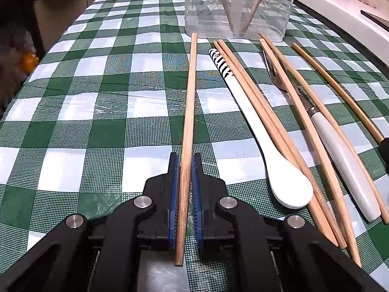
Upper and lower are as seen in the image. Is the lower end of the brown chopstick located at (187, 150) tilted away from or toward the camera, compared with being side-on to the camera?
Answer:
Toward
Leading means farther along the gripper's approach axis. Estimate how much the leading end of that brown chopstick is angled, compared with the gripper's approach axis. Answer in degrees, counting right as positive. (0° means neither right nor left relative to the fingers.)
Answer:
4
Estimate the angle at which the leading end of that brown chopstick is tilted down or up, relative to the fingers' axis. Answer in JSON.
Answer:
{"direction": "up", "degrees": 26}
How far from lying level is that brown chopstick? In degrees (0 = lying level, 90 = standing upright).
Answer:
0 degrees
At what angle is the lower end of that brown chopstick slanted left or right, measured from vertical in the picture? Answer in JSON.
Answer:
{"direction": "left", "degrees": 4}
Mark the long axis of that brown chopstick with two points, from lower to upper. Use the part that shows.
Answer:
(178, 266) and (194, 32)
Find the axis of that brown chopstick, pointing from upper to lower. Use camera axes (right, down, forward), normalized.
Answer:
x=-0.03, y=0.79, z=-0.61
